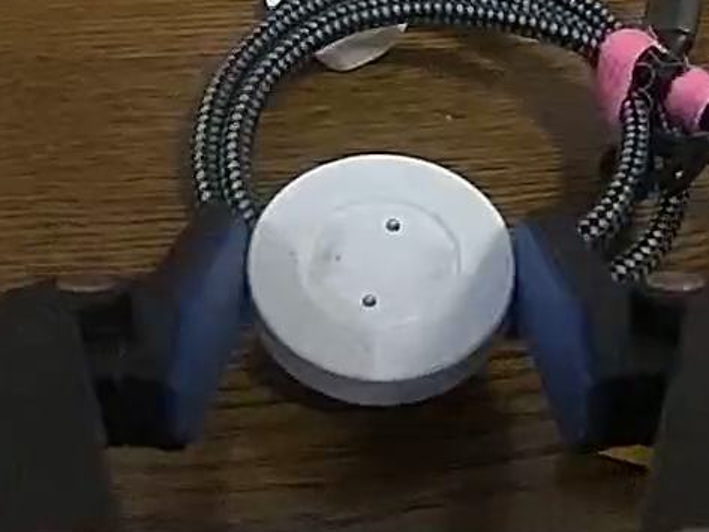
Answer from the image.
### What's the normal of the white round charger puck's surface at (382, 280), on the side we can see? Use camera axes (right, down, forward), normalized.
(-0.06, -0.51, -0.86)

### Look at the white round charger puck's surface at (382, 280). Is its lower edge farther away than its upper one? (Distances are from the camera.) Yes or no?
No.

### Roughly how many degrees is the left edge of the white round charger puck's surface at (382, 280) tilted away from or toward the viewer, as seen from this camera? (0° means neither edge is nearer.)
3 degrees away.

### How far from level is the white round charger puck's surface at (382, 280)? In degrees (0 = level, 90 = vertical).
13 degrees.

